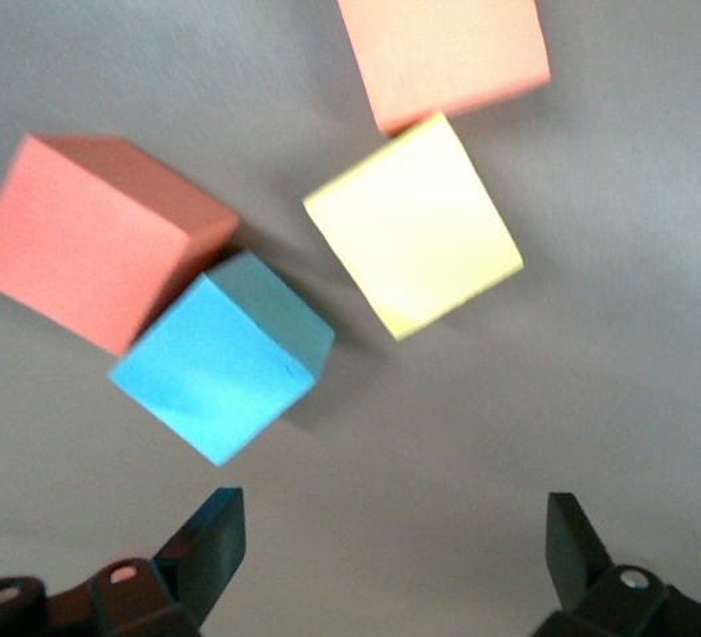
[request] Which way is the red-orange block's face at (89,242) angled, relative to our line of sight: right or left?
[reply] left
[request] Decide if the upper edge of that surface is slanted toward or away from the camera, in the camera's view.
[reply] toward
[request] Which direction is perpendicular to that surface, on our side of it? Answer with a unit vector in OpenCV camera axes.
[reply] (-0.09, 0.30, -0.95)
